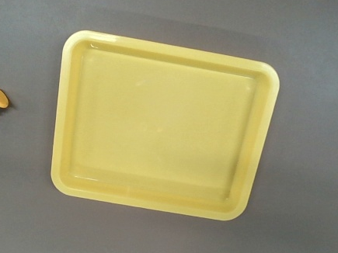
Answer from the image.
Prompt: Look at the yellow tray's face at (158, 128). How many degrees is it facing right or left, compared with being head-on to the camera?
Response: 1 degree right.

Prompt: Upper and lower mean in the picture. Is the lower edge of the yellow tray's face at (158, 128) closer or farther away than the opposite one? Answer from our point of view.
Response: Farther away.

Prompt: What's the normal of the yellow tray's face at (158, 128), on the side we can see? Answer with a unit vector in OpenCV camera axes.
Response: x=0.06, y=0.17, z=-0.98

